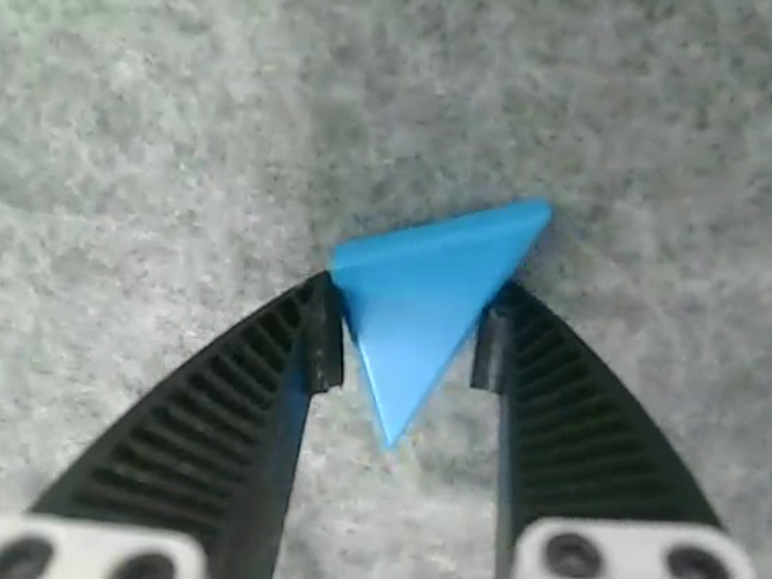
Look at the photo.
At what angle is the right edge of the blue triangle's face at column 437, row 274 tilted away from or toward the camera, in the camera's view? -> Toward by 6 deg
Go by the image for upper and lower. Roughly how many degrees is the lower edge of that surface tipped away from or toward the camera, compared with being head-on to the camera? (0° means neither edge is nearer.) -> Away by 2 deg
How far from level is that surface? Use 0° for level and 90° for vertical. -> 24 deg
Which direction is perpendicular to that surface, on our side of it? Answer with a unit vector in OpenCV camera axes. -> (-0.17, 0.05, -0.98)
